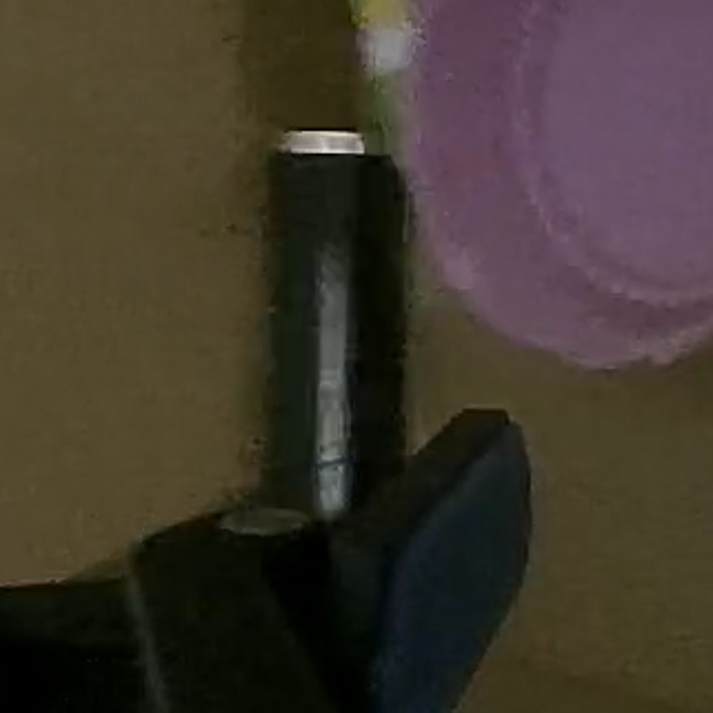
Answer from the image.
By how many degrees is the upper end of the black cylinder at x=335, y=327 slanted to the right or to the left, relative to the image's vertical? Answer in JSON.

{"direction": "right", "degrees": 3}

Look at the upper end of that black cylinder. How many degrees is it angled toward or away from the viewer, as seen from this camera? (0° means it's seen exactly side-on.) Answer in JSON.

{"direction": "toward", "degrees": 7}

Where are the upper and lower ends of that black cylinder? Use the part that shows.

x=348, y=131 and x=326, y=522

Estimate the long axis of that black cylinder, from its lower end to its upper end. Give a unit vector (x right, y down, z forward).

(0.07, -0.99, -0.14)

